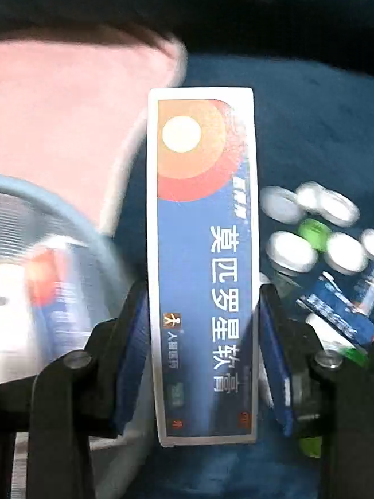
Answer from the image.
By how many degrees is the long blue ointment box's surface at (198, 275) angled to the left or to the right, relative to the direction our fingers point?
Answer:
1 degree right.
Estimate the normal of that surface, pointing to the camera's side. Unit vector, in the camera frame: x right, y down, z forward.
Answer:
[-0.03, 0.03, -1.00]
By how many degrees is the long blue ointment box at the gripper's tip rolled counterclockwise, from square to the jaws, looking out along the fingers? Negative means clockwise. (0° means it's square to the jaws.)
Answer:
0
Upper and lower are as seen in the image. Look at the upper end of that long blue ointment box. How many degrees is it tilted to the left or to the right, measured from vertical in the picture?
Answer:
0 degrees.
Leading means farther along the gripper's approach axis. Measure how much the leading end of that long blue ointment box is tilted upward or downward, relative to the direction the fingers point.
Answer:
69 degrees up.
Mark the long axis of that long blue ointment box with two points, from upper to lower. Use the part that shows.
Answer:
(205, 86) and (202, 447)
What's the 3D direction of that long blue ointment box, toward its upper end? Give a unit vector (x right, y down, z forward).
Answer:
[0.01, -1.00, -0.04]
